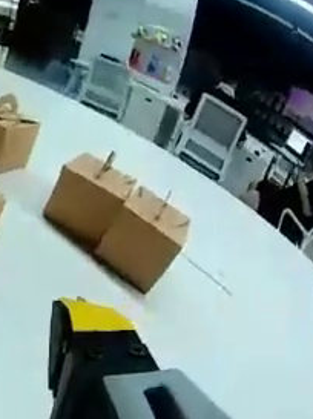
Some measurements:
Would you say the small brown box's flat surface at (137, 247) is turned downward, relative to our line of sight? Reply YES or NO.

YES

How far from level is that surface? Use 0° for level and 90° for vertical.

88°

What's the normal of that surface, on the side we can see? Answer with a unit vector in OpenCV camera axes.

[-0.21, 0.24, -0.95]

